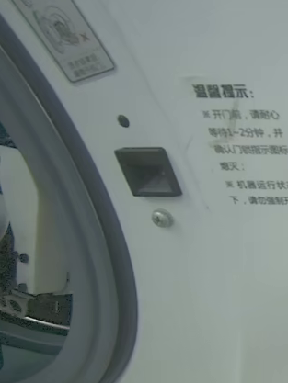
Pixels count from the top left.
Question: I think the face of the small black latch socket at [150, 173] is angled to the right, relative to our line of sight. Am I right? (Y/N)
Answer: N

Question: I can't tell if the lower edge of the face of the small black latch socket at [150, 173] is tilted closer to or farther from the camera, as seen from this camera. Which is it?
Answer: farther

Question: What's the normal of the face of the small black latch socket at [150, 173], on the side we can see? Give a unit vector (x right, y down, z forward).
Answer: (-0.61, 0.43, -0.67)

